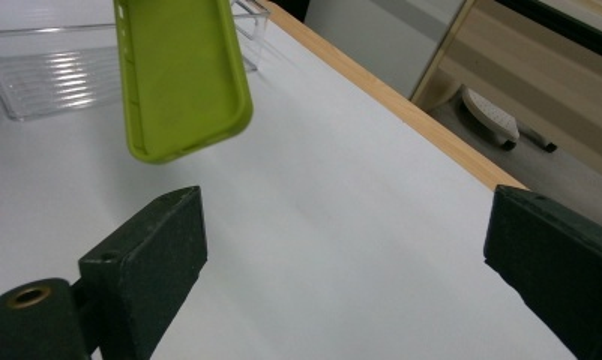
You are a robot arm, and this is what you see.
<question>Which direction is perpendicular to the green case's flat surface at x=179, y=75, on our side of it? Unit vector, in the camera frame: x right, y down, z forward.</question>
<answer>[-0.31, -0.27, -0.91]</answer>
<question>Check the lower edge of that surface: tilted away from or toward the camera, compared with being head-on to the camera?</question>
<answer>toward the camera</answer>
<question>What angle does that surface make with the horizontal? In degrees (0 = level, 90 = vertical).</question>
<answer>41°</answer>
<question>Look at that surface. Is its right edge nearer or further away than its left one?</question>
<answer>nearer</answer>
